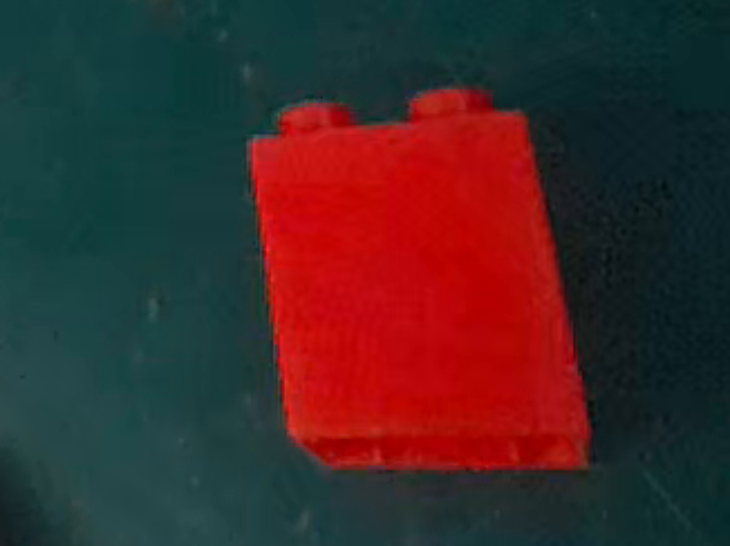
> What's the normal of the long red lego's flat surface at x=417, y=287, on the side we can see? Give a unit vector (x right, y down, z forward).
[-0.09, -0.16, -0.98]
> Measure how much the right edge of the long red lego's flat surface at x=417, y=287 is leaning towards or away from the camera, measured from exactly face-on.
4° towards
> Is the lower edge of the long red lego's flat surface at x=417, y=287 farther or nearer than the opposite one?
Nearer
